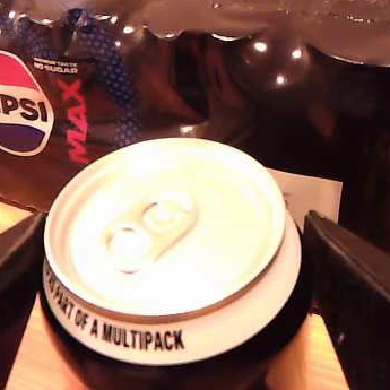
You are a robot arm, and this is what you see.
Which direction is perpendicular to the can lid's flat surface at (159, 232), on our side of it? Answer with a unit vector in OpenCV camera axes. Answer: x=-0.10, y=-0.72, z=-0.69
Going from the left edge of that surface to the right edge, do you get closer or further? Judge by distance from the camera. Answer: closer
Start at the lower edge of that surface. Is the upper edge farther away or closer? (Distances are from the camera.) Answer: farther away
